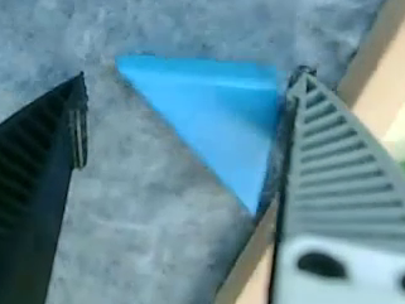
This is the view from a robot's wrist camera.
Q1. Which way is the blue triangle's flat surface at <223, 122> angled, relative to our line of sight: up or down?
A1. Down

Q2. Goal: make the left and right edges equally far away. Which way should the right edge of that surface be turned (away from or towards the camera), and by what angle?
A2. Turn it 10° towards the camera

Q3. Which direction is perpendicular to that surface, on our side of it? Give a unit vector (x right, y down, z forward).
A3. [0.11, 0.57, -0.81]

